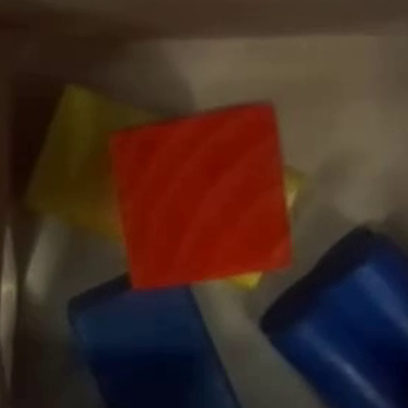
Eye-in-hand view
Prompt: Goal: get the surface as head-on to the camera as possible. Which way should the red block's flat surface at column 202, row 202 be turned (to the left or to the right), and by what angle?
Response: Turn it to the left by 2°

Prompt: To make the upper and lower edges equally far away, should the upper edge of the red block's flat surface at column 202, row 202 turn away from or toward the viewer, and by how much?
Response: Turn it away from the viewer by 4°

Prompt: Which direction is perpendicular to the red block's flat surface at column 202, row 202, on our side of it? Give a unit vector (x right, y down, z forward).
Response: [0.04, 0.07, -1.00]

